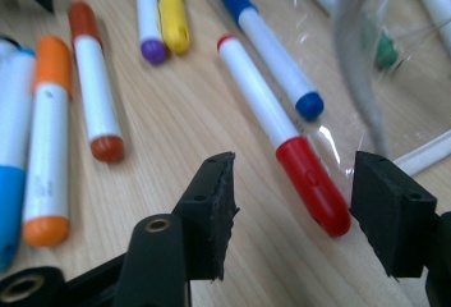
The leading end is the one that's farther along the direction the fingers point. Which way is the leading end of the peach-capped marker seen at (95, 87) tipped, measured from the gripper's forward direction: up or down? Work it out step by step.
Ends: upper (79, 1); lower (110, 161)
Axis, lower to upper (right, down, forward): (-0.34, -0.79, 0.51)
Fingers: (0.15, -0.29, 0.94)
Result: up

